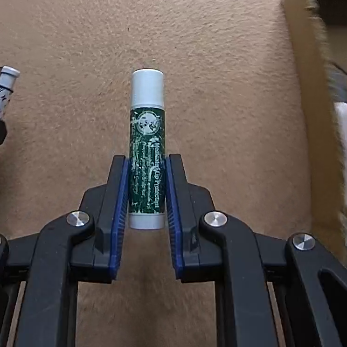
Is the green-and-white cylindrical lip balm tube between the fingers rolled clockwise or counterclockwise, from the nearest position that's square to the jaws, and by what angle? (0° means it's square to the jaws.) 2 deg CW.
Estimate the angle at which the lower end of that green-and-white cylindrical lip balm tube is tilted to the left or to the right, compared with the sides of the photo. 2 deg left.
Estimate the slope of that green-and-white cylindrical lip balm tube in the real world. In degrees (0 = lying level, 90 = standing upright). 2 deg.
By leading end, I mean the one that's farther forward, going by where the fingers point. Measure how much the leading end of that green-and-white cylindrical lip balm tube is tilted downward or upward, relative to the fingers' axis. 55 deg up.
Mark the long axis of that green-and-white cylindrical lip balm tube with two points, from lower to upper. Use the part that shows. (144, 229) and (148, 68)
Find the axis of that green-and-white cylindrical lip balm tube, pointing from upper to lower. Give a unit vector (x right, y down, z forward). [-0.01, 1.00, -0.06]
